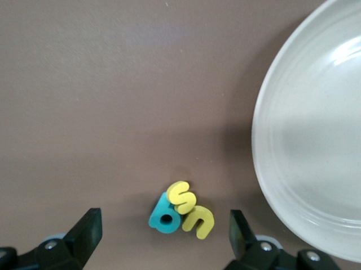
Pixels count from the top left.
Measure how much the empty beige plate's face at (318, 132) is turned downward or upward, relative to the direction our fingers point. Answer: 4° downward
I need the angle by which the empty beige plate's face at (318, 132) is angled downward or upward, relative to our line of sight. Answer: 11° downward
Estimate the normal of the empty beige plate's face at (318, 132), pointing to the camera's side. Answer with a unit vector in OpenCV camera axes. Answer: x=-0.06, y=0.18, z=-0.98
